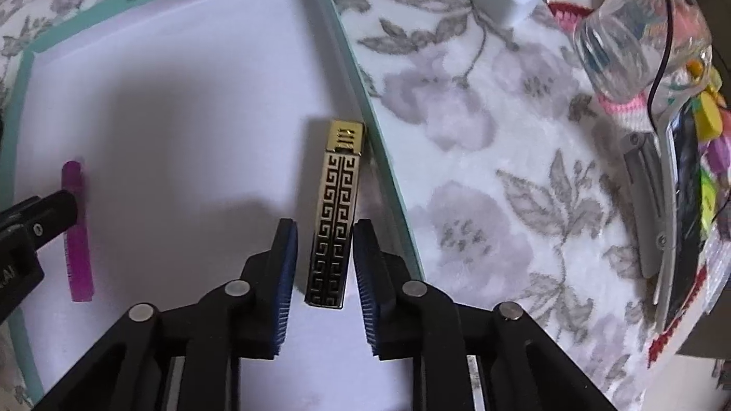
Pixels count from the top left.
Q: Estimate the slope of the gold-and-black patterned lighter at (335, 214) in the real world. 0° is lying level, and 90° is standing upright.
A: 2 deg
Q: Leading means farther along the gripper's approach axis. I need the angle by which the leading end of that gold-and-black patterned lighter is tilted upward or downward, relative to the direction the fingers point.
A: up by 57 deg
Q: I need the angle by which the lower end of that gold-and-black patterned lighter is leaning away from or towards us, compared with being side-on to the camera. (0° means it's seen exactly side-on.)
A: towards by 6 deg
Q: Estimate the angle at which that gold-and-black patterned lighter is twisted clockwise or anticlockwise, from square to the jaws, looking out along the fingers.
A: clockwise by 10 deg
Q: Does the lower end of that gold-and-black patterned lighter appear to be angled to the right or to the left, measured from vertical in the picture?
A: left
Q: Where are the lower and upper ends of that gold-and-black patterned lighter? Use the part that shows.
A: (321, 307) and (348, 120)
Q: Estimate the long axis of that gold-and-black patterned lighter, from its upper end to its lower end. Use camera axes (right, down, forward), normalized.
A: [-0.12, 0.98, -0.14]
